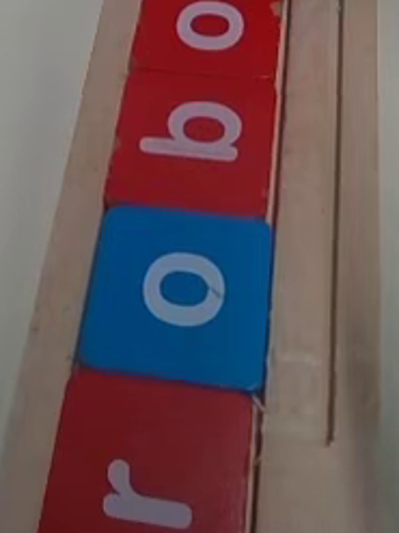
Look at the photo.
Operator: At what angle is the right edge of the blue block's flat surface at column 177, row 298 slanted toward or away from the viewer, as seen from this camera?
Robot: Toward by 2 deg
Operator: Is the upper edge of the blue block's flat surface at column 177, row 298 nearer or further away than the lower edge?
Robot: Further away
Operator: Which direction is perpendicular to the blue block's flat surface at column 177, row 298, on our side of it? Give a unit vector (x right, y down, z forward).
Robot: (-0.01, -0.40, -0.92)
